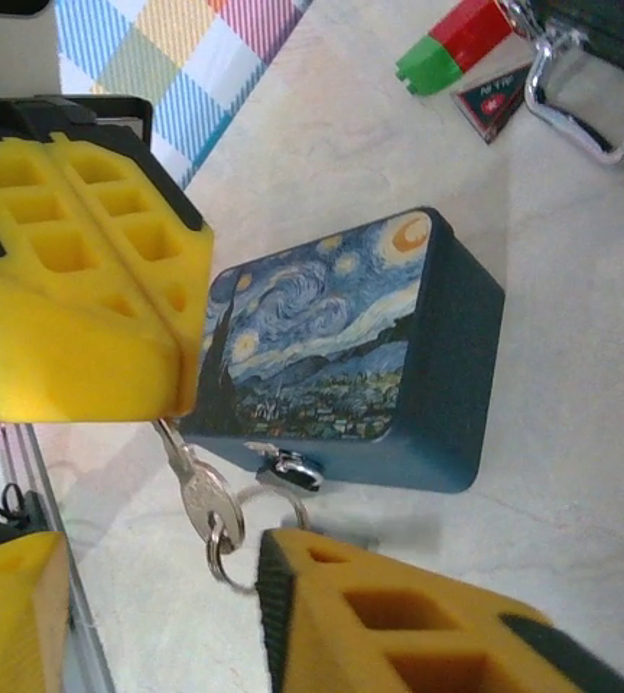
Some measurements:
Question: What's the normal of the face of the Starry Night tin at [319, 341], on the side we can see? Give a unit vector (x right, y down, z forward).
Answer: [-0.60, -0.46, -0.65]

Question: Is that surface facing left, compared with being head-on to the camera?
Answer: yes

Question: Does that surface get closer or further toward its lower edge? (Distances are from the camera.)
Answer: closer

